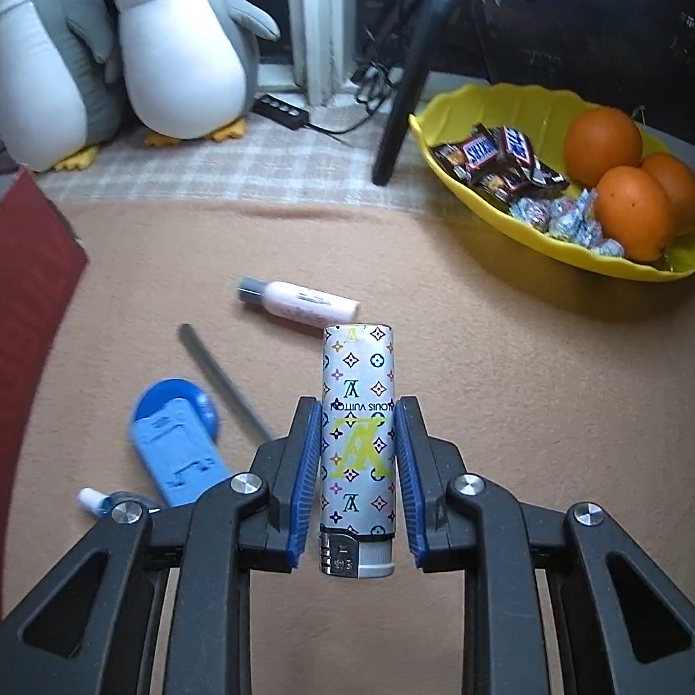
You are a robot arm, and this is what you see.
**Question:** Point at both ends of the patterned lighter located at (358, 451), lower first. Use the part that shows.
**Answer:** (361, 577) and (355, 323)

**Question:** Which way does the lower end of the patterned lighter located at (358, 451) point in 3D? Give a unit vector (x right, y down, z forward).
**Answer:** (0.01, 0.94, -0.35)

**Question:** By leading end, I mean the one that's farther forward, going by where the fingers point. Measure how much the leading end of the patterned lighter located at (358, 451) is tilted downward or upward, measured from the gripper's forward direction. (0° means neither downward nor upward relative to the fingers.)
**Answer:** upward by 49°

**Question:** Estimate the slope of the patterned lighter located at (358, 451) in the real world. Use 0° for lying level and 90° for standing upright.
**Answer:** 4°

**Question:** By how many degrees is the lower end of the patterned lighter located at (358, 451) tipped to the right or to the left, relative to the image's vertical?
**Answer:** to the right by 1°

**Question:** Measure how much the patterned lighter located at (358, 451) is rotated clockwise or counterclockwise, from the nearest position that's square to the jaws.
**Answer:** counterclockwise by 2°

